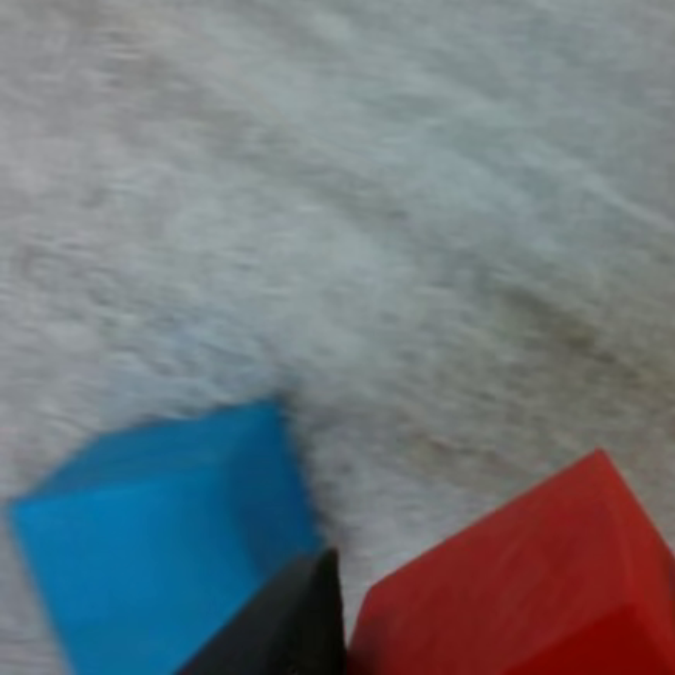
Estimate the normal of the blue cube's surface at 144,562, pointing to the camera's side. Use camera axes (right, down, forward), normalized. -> (-0.08, 0.21, -0.97)
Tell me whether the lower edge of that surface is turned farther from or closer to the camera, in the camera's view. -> farther from the camera
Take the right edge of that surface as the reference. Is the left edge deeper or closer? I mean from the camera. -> deeper
